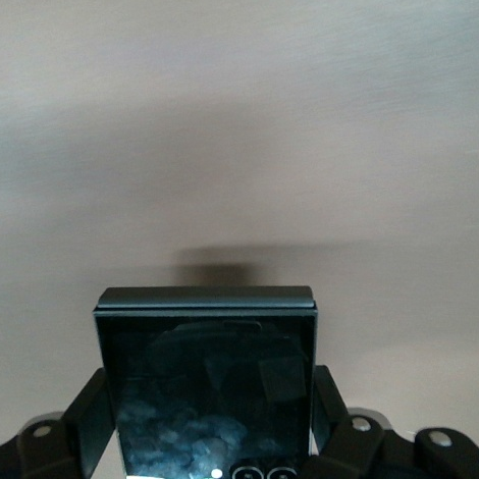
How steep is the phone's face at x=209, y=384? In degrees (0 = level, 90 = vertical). 2°
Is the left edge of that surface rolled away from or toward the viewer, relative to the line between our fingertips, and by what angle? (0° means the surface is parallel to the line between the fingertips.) Away by 3°
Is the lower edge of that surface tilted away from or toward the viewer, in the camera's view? Away
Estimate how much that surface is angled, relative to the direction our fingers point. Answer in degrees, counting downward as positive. 12
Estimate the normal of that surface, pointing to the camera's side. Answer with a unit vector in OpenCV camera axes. x=-0.04, y=0.33, z=-0.94
